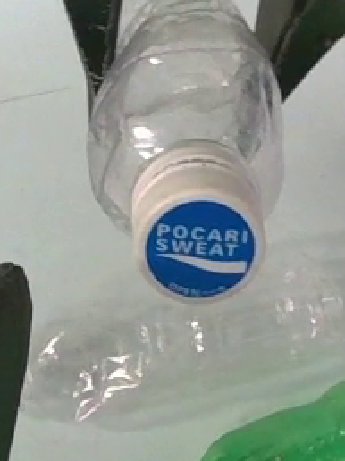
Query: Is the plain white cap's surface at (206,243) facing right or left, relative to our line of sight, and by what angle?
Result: Right by 12 deg
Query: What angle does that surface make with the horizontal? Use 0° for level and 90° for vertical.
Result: 39 deg
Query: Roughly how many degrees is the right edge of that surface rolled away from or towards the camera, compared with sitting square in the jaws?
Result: Away from the camera by 10 deg
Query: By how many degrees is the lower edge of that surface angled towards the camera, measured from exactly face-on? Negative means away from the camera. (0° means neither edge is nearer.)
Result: -25
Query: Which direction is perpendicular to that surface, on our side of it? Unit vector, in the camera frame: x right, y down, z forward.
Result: x=0.14, y=0.40, z=-0.90
